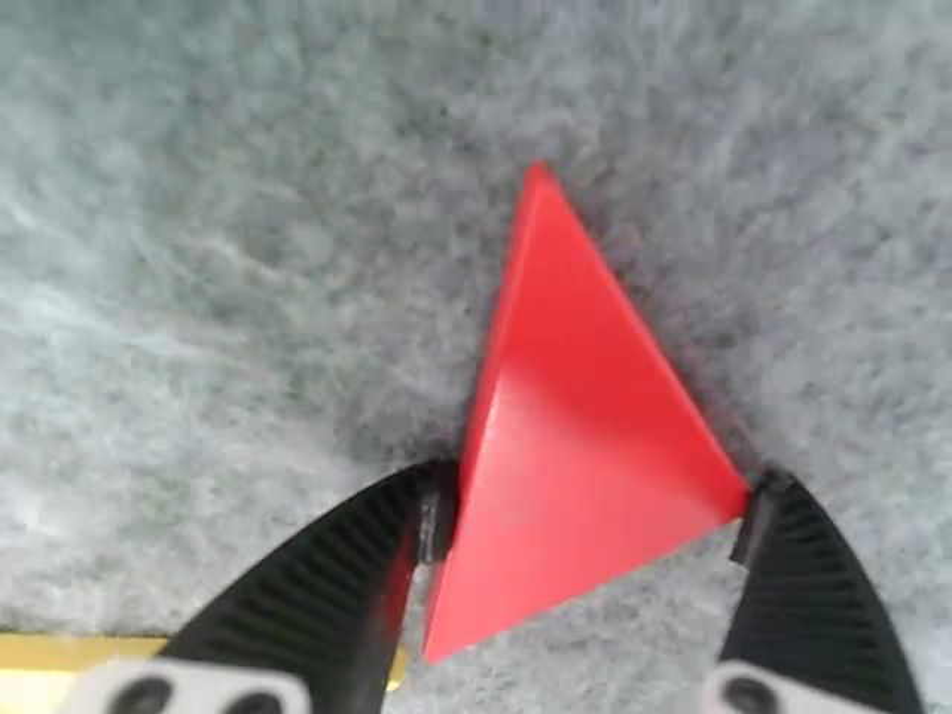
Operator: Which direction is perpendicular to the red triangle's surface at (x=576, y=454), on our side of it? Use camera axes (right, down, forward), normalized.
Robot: x=0.03, y=0.51, z=-0.86
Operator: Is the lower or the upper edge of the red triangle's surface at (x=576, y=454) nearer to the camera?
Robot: upper
